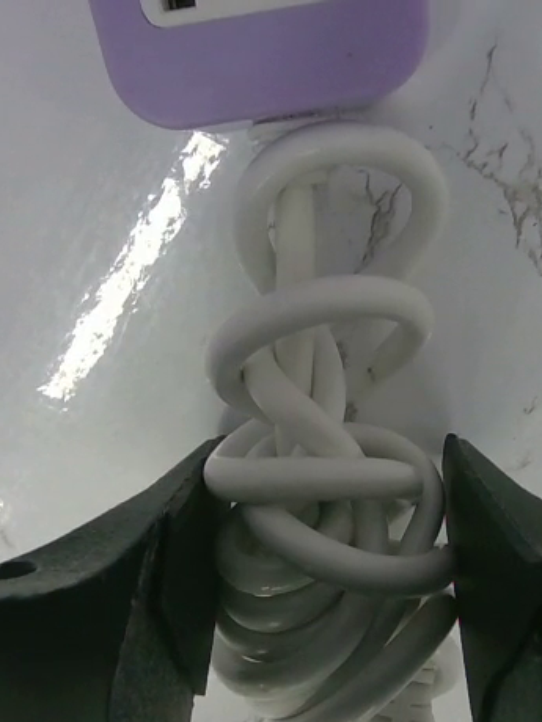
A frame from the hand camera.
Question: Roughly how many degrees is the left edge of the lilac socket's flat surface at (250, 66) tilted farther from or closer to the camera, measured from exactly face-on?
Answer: farther by 5°

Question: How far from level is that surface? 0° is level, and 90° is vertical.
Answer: 5°

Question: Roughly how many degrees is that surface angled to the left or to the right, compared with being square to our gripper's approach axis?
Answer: right by 3°

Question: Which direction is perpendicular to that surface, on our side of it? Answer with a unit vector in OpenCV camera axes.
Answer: [-0.06, 0.44, -0.90]

